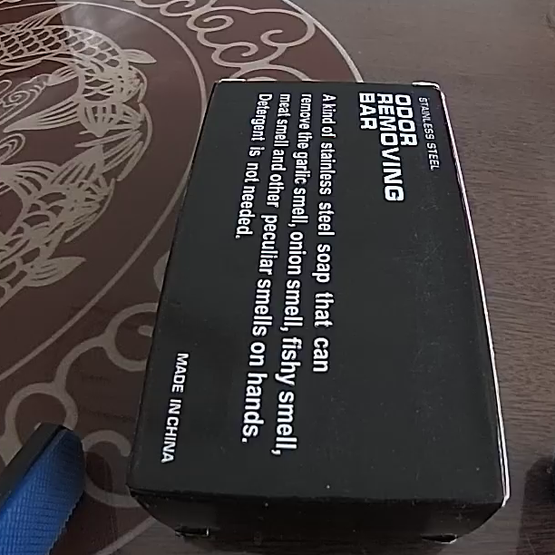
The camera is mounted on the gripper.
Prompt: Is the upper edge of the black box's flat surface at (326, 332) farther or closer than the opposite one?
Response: farther

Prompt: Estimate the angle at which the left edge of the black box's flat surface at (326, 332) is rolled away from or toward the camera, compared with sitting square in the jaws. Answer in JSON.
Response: {"direction": "none", "degrees": 0}

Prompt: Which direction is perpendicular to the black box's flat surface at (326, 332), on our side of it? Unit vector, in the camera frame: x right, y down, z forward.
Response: x=-0.05, y=-0.59, z=-0.80

